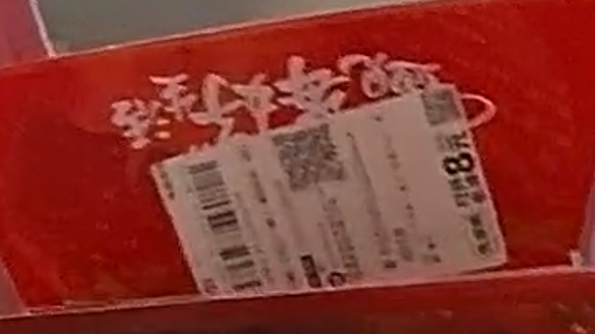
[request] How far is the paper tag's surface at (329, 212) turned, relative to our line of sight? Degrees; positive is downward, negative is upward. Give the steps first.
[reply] Normal (right, down, forward): [-0.25, 0.35, -0.90]
Result: 23
